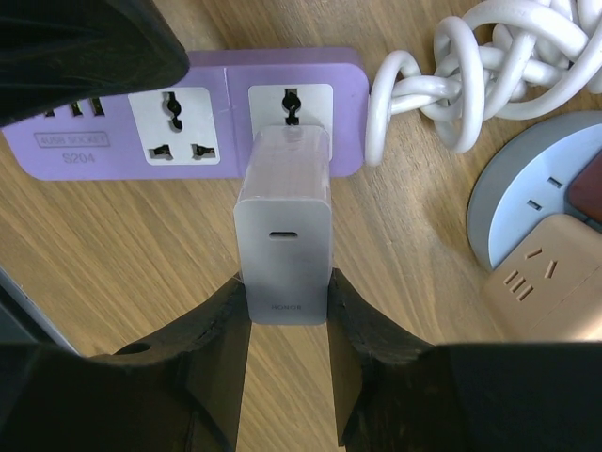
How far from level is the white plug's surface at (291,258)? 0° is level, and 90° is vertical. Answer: 10°
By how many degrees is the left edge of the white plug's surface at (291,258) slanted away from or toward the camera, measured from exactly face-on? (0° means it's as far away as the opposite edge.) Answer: away from the camera by 6°
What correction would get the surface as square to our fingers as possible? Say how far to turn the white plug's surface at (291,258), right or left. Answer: turn it right by 3°
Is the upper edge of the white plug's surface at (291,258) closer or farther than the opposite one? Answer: closer
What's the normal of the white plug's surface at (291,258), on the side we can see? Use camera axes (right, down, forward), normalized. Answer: [-0.06, 0.58, -0.81]
